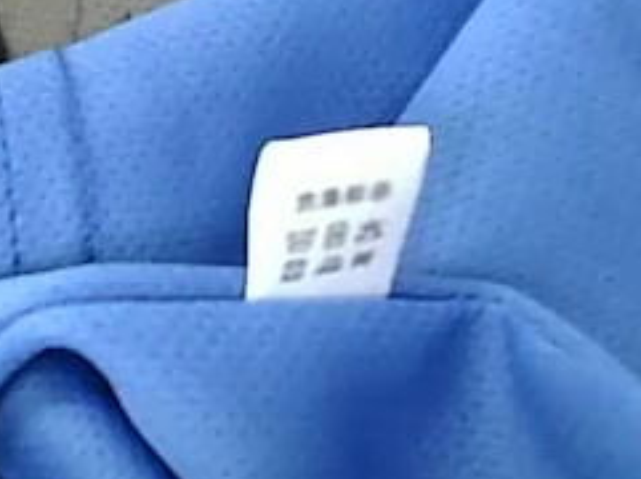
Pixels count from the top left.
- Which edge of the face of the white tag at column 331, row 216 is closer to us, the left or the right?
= left
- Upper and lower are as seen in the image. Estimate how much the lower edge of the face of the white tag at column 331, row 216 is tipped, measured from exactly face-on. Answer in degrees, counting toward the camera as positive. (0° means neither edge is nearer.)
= -46
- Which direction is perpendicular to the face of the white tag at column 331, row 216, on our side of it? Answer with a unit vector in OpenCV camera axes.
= x=0.36, y=0.68, z=-0.64
